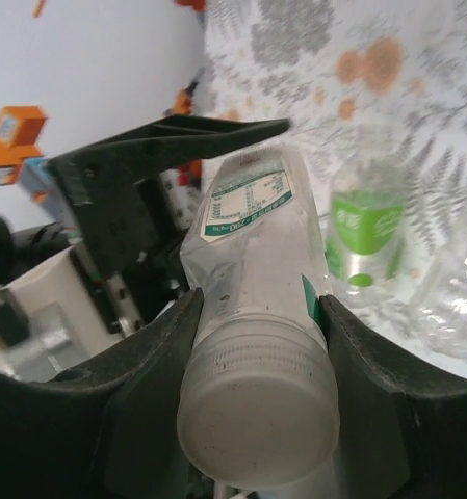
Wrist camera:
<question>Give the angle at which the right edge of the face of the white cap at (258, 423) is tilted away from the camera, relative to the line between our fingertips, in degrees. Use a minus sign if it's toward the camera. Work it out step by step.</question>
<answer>Normal (right, down, forward): (-0.07, 0.34, -0.94)
Line between the fingertips: (1.00, 0.00, -0.08)
Result: 1</answer>
